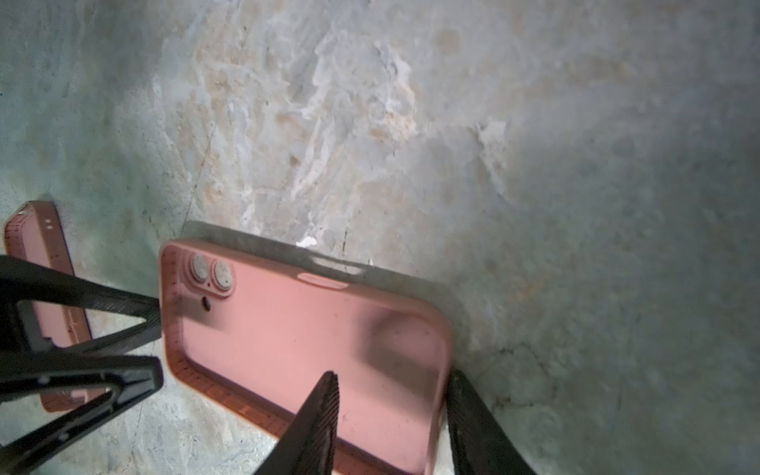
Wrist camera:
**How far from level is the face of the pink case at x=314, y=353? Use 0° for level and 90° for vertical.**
3°

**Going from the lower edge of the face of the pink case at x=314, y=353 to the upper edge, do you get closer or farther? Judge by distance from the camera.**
closer

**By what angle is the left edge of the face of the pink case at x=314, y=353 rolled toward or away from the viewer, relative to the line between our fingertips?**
23° away

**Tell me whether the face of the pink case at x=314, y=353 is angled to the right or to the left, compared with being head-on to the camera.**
left

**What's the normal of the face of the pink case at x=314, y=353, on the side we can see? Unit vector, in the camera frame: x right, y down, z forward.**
x=-0.41, y=0.16, z=-0.90

